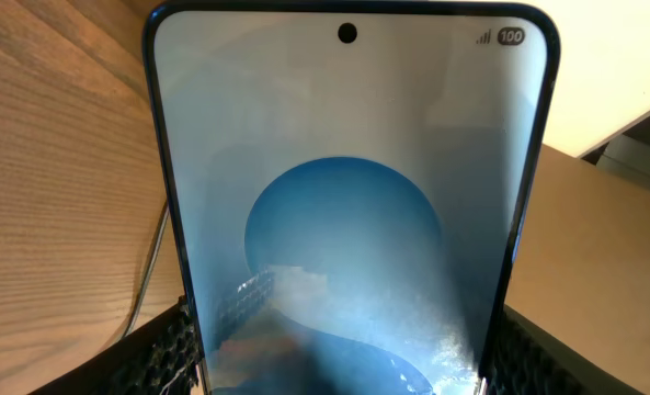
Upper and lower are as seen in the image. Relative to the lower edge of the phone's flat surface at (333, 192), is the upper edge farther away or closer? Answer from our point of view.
closer
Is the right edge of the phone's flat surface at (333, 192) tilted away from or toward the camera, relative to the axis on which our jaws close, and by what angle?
3 degrees toward
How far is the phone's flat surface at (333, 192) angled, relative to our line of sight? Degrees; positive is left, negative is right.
5
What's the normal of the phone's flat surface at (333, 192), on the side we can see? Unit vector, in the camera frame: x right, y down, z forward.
[-0.10, 0.36, -0.93]
